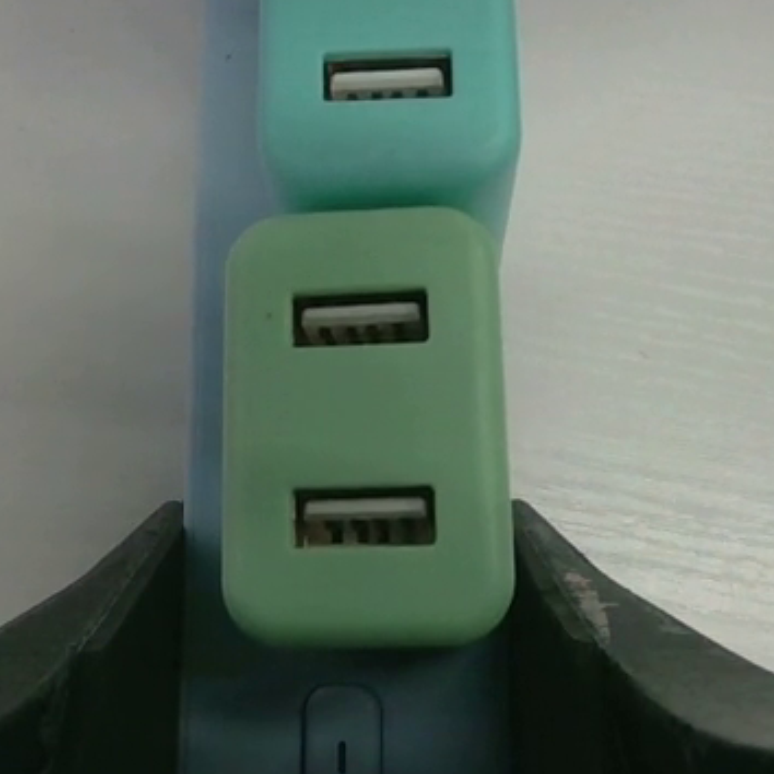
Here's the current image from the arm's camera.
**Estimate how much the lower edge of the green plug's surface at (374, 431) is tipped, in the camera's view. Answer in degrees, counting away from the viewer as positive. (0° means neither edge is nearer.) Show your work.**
Normal (right, down, forward): [-0.04, -0.22, -0.98]
Result: -10

